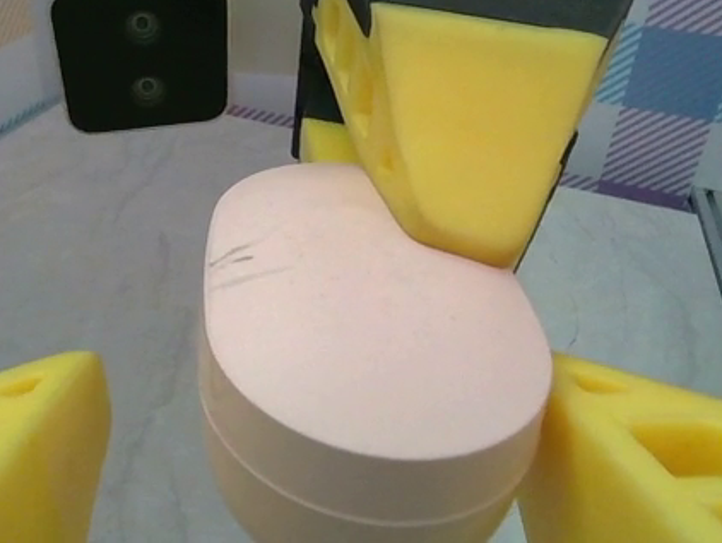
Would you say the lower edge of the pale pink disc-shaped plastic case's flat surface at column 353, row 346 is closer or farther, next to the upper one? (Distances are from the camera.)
closer

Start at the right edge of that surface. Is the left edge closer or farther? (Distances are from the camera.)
closer

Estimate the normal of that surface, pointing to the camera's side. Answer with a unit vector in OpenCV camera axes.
[0.14, -0.74, -0.66]

